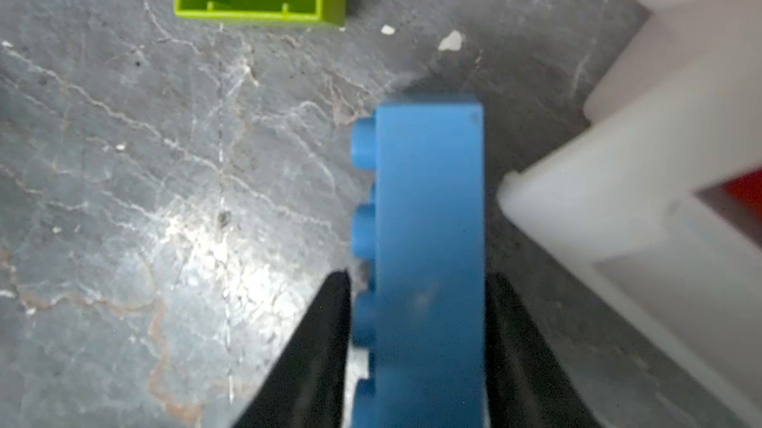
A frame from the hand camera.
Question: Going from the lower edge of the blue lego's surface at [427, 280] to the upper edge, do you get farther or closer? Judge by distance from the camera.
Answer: closer

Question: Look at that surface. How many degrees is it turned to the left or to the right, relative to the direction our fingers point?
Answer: 3 degrees left

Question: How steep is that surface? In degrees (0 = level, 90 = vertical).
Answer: 4 degrees

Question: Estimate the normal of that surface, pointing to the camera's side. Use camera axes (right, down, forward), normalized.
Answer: (-0.12, 0.26, -0.96)

